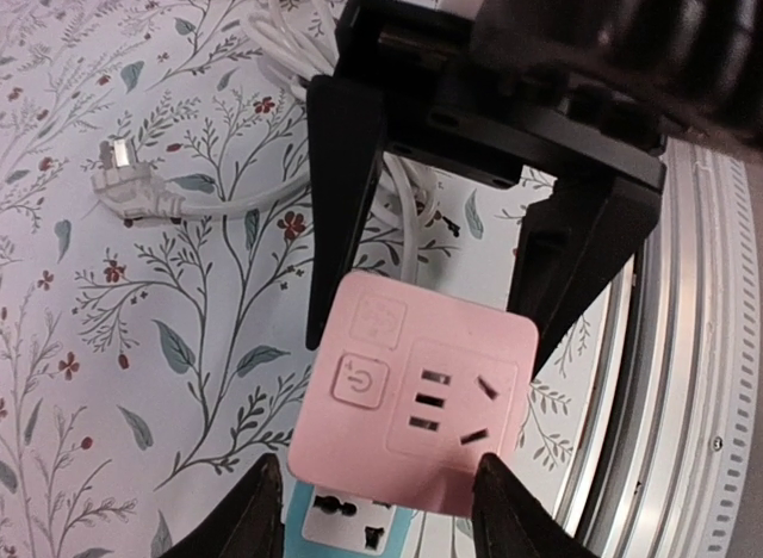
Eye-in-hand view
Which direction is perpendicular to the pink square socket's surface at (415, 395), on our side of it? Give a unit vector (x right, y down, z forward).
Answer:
(0.10, -0.28, -0.96)
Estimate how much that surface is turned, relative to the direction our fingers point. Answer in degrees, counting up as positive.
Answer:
43
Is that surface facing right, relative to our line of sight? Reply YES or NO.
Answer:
YES
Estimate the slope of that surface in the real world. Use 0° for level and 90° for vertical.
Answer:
2 degrees
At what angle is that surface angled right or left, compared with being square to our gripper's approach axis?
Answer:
right by 7 degrees
